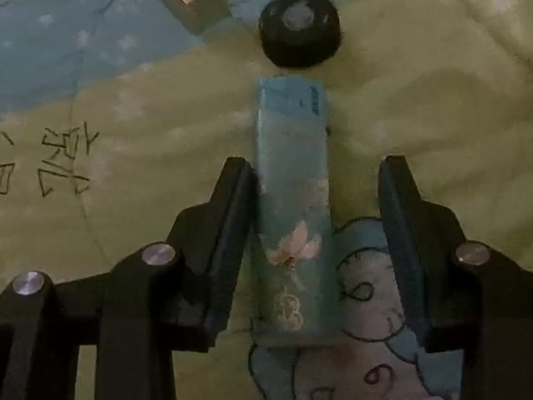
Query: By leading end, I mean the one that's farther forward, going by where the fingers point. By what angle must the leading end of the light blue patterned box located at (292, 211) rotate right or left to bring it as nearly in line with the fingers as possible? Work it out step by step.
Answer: Ends: upper (286, 75); lower (300, 345)
Axis, lower to upper (right, down, forward): x=-0.01, y=-0.93, z=0.37
Fingers: x=0.10, y=-0.56, z=0.82
Result: Turn it 5 degrees right.
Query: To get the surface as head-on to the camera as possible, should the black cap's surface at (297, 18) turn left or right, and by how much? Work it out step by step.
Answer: Normal (right, down, forward): x=-0.15, y=-0.33, z=-0.93
Result: Turn it 7 degrees right.
